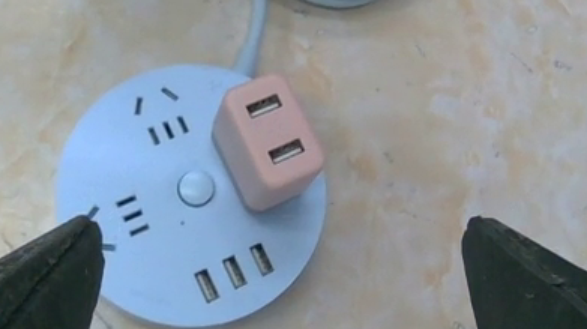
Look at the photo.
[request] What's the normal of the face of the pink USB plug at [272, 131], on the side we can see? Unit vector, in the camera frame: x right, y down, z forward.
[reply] x=0.20, y=-0.27, z=-0.94
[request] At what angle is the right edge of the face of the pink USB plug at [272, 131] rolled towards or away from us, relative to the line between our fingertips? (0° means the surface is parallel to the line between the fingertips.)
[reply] 12° away.
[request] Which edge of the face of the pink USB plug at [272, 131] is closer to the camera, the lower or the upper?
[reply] Lower.
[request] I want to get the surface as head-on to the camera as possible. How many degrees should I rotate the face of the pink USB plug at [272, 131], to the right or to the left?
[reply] Turn it 11° left.
